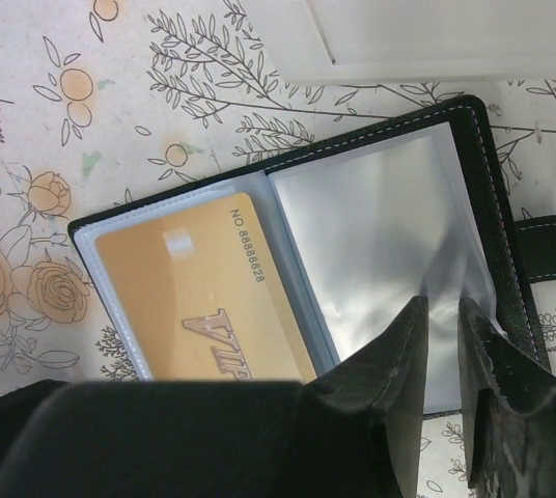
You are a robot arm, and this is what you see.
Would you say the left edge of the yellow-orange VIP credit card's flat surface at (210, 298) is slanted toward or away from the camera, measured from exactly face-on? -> away from the camera
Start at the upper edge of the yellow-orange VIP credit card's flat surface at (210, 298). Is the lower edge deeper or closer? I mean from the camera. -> deeper
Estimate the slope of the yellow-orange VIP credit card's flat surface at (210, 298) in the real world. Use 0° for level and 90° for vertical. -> 9°
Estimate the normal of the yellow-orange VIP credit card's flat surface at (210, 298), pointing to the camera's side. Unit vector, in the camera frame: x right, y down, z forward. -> (-0.33, 0.20, -0.92)
